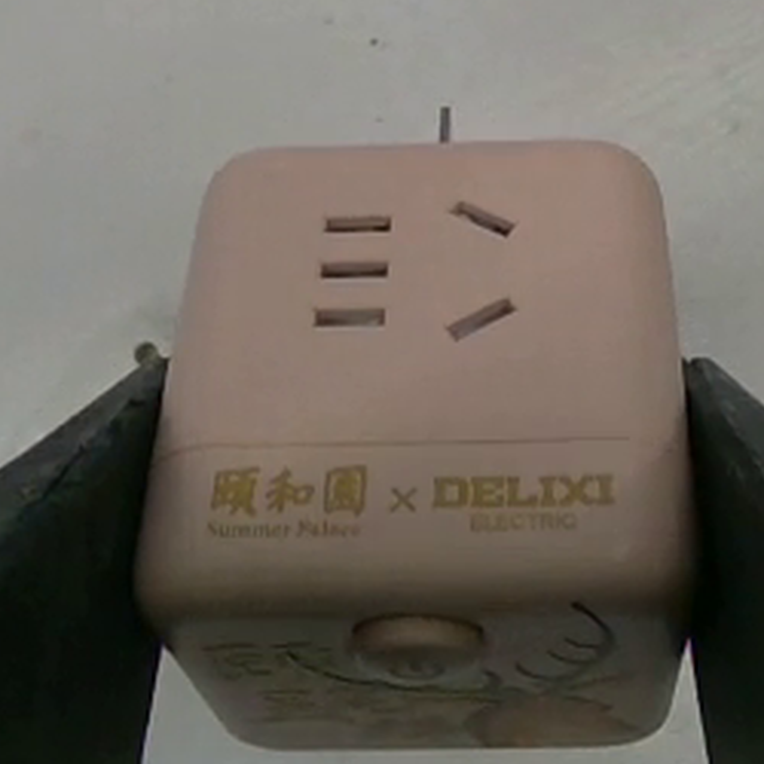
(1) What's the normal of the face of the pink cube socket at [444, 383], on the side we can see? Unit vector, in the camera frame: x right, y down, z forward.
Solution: [-0.11, -0.44, -0.89]
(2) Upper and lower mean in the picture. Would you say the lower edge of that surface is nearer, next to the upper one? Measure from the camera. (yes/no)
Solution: yes
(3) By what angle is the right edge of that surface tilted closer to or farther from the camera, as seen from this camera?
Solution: 4 degrees closer
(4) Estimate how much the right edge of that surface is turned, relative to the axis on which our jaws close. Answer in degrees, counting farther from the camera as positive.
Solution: -2
